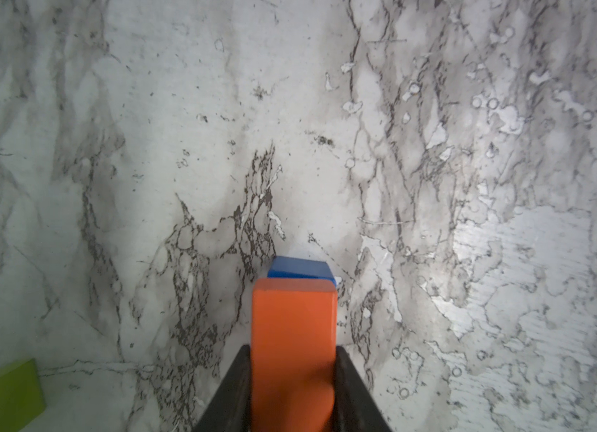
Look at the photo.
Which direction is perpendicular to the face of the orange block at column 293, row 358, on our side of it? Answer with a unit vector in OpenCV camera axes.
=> (0.05, 0.01, -1.00)
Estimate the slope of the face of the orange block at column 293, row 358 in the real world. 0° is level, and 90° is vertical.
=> 4 deg
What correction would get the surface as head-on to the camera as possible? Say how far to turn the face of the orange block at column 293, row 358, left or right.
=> turn it left by 2 deg
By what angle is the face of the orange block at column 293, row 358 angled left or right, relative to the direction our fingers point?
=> 0 deg
